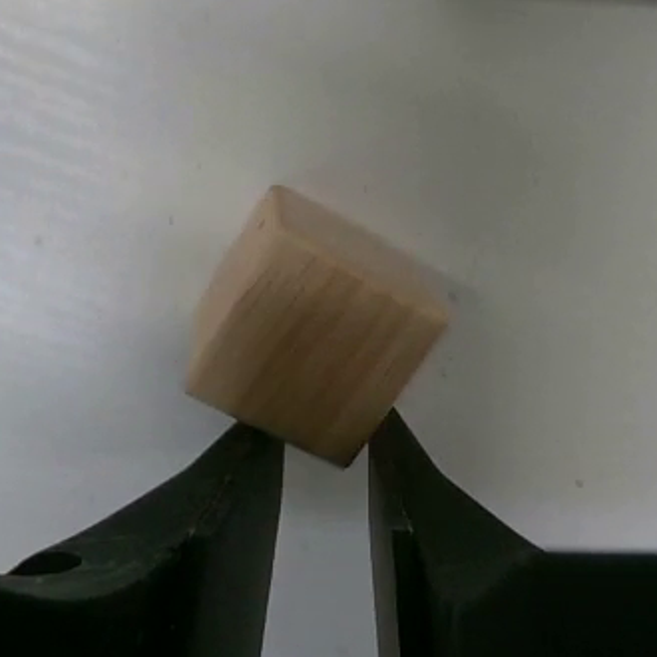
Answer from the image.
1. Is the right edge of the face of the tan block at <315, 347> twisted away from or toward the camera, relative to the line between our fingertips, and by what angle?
4° away
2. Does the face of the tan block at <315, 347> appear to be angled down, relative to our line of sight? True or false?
true
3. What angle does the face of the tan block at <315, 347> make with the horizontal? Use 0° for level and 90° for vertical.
7°
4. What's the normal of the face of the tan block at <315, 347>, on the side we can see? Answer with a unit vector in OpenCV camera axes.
(0.03, 0.30, -0.96)
